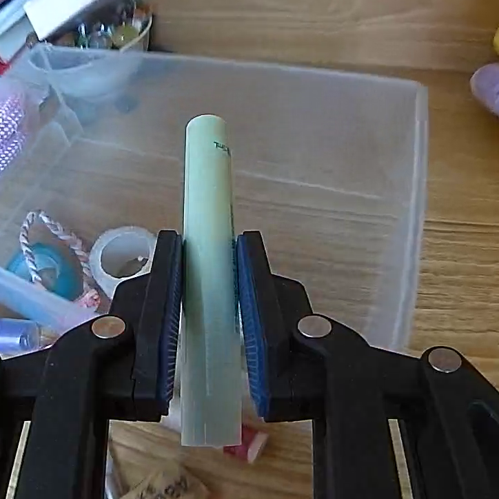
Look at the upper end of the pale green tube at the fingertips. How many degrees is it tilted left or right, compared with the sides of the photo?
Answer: 0 degrees.
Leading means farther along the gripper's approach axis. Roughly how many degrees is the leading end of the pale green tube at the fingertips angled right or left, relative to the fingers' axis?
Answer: 0 degrees.
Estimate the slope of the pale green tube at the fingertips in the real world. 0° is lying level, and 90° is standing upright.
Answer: 5 degrees.
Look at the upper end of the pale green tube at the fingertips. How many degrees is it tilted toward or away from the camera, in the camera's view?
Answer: 28 degrees away.
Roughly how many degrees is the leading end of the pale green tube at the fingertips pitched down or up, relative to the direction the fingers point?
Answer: 32 degrees up.
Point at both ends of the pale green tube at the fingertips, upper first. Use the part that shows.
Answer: 209,115 and 211,448
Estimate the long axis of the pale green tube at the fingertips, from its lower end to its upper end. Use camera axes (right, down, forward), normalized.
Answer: [-0.06, -0.88, 0.48]
